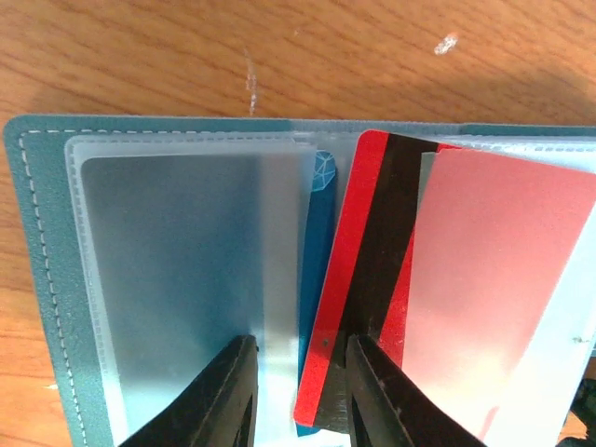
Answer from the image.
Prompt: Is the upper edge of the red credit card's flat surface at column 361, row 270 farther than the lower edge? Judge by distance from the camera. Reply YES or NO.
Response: NO

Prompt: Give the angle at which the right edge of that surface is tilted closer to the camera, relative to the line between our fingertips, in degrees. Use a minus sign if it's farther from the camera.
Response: -1

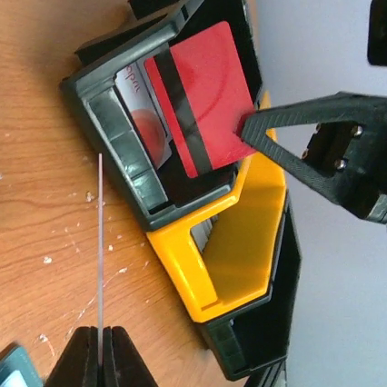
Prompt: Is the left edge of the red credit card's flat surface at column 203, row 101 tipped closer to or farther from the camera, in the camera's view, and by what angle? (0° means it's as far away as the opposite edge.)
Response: closer by 12 degrees

